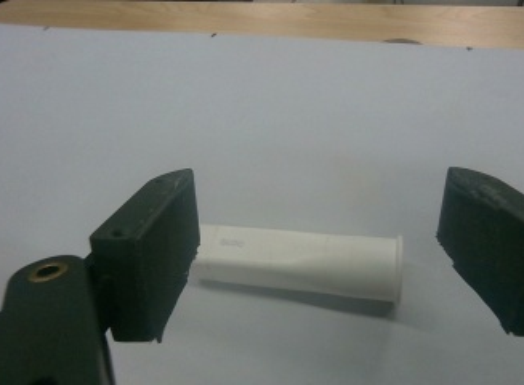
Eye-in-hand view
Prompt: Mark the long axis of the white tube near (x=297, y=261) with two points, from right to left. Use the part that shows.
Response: (x=401, y=273) and (x=194, y=249)

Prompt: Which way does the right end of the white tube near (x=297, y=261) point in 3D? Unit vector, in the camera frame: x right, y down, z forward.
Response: (0.93, 0.06, -0.35)

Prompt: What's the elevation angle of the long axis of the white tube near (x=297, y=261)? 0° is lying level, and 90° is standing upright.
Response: 3 degrees.

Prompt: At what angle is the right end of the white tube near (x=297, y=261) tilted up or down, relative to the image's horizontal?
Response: 7 degrees down.

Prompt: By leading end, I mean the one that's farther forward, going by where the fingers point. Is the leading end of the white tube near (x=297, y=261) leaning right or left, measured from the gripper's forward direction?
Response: Left.

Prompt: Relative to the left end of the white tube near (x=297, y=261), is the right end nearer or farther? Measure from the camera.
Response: Nearer.

